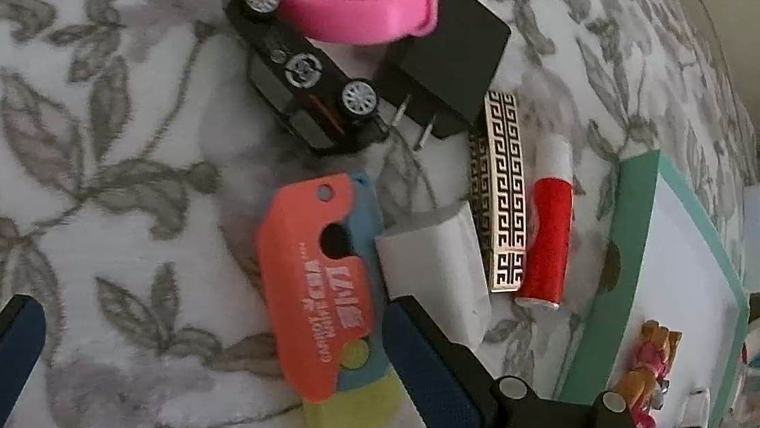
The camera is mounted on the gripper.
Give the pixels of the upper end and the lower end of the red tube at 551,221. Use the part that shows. 556,134 and 538,307
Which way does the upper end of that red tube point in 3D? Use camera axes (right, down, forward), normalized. x=0.25, y=-0.91, z=0.32
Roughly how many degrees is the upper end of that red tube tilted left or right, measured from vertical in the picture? 6 degrees right
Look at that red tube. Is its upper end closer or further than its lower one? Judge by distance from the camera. Further
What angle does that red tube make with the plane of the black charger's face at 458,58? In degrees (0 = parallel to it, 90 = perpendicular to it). 12 degrees
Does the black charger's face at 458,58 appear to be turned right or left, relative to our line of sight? Right
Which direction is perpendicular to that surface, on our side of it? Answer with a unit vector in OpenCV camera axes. x=0.38, y=0.01, z=-0.93
